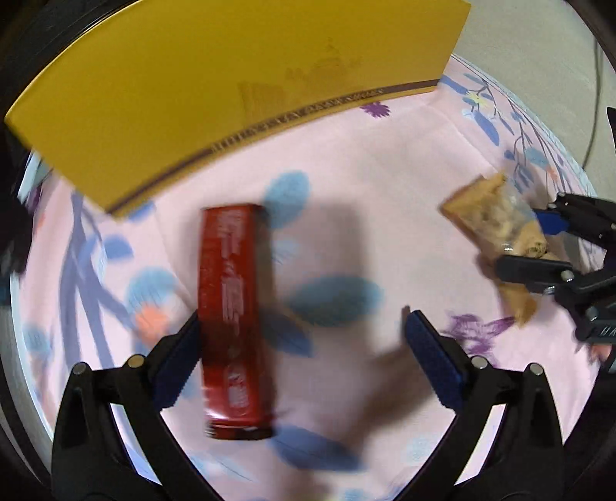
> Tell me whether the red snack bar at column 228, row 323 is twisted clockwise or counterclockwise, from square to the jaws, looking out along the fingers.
Counterclockwise.
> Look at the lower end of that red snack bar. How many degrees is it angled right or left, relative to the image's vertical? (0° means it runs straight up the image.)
Right by 5 deg.
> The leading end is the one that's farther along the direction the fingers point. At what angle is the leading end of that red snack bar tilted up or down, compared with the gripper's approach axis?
Up by 54 deg.
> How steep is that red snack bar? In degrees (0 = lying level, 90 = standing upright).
0 deg.
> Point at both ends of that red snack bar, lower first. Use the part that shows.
column 247, row 441 and column 225, row 202
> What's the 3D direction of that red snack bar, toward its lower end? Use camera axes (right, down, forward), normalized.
[0.14, 0.93, -0.33]
